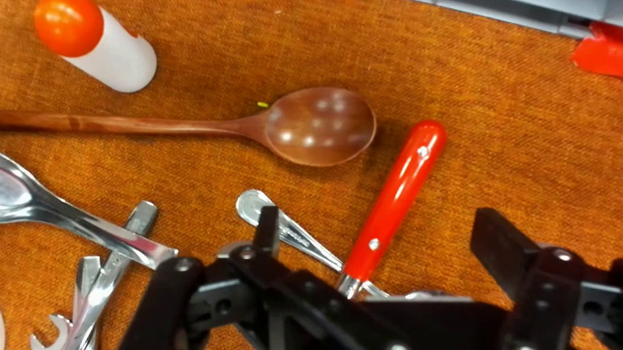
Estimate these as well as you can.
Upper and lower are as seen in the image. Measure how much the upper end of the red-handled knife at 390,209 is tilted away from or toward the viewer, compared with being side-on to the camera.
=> toward by 4°
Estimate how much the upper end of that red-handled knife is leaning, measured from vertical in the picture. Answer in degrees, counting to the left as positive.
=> -28
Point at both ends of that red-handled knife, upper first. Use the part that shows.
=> 437,122 and 344,295
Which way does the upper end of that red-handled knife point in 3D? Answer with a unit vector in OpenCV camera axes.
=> x=0.45, y=-0.89, z=-0.08
